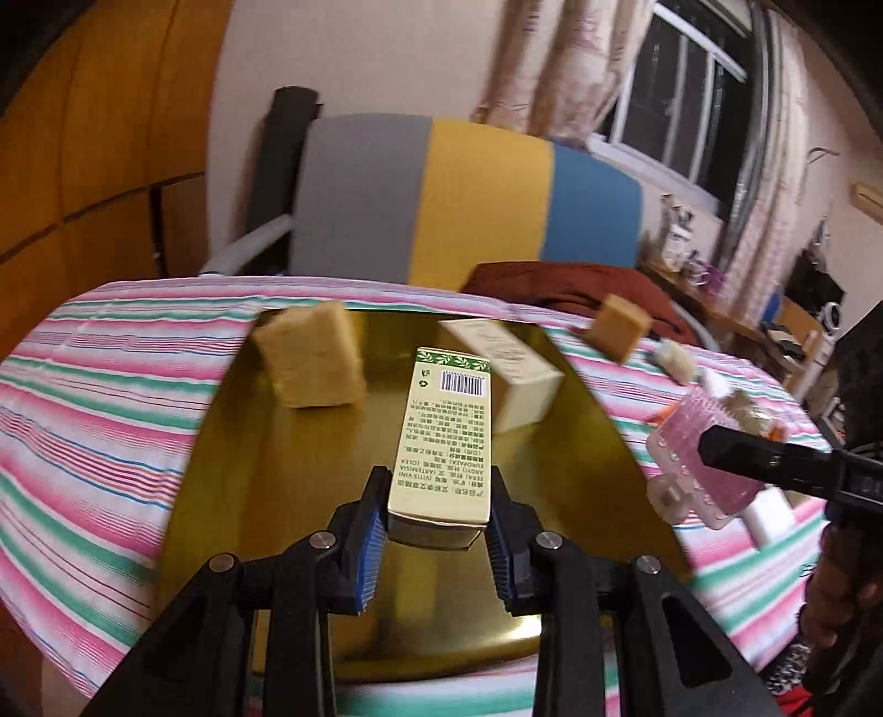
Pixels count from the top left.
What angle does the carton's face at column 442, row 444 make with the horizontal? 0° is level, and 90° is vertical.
11°
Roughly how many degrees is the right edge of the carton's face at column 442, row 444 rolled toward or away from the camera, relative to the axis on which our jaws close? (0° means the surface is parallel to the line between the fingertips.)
3° away from the camera
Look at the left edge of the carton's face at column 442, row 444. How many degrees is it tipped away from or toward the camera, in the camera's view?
6° toward the camera
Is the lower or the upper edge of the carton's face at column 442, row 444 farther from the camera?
the upper edge
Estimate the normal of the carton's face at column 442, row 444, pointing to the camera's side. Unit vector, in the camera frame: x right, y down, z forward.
(0.08, -0.72, -0.69)
